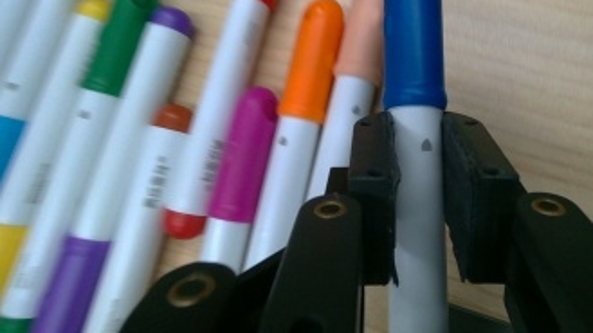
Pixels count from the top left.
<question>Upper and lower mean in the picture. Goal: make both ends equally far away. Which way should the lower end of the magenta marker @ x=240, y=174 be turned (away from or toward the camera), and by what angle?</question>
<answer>Turn it toward the camera by 3°.</answer>
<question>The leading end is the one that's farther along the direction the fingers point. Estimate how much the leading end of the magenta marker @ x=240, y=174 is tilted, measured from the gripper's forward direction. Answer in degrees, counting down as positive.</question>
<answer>-63</answer>
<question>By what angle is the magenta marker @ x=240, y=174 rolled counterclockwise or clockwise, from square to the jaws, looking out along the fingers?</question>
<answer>Clockwise by 12°.</answer>
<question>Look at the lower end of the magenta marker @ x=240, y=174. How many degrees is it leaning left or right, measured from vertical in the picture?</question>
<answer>Left by 13°.</answer>
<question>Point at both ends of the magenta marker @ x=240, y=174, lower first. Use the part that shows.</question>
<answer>x=218, y=268 and x=261, y=87</answer>
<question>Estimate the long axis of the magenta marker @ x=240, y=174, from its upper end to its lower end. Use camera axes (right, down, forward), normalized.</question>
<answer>[-0.20, 0.98, 0.00]</answer>
